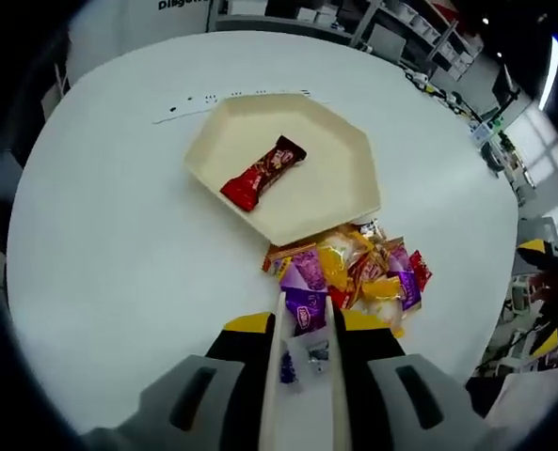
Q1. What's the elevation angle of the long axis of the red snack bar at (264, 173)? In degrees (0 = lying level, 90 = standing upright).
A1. 3°

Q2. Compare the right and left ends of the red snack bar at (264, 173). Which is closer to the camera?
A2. left

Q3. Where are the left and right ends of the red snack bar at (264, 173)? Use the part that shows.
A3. (232, 204) and (297, 143)

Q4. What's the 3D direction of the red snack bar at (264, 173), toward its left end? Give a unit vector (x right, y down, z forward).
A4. [-0.59, 0.72, -0.38]

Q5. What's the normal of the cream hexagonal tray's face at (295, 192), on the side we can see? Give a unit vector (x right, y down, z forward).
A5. [0.19, -0.38, -0.91]

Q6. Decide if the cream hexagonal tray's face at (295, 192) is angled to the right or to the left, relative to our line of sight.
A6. right

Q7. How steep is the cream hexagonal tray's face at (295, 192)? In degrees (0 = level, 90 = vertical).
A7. 1°

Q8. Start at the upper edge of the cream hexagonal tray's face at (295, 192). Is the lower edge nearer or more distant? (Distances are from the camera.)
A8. nearer

